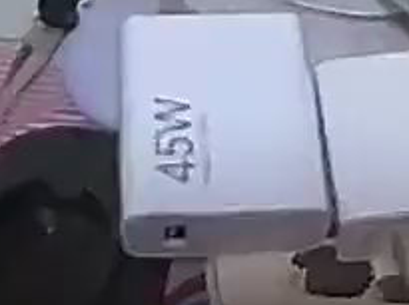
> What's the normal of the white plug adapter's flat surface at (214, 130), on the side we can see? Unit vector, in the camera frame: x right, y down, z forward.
(0.02, -0.46, -0.89)
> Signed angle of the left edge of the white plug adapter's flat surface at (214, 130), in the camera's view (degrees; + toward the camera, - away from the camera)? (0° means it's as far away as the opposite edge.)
2
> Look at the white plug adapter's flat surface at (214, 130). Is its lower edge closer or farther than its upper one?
closer
